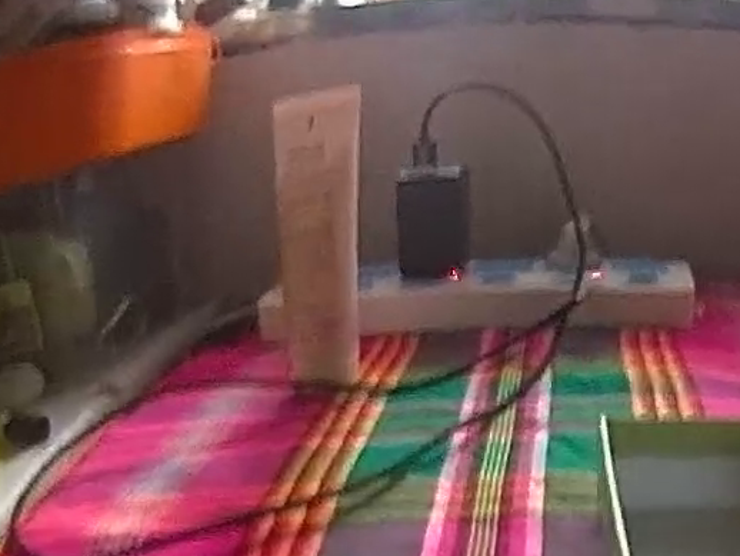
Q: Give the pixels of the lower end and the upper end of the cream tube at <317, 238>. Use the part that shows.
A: <325, 387> and <318, 90>
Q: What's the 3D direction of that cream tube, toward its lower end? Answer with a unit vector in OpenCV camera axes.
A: [0.06, 0.99, 0.12]
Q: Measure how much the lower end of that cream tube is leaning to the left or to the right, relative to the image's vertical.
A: 1° right
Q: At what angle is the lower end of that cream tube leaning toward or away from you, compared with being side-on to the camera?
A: 4° away
